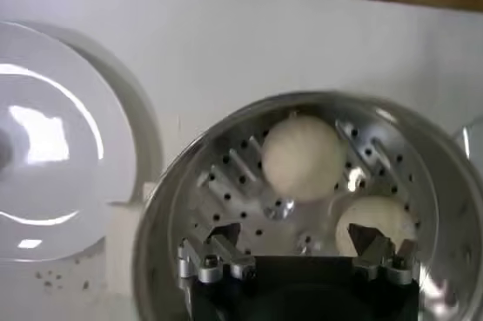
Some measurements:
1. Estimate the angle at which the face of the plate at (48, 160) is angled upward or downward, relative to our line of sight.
14 degrees down
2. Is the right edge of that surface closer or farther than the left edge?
closer
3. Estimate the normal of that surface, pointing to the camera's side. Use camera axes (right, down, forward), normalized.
x=-0.09, y=0.20, z=-0.98
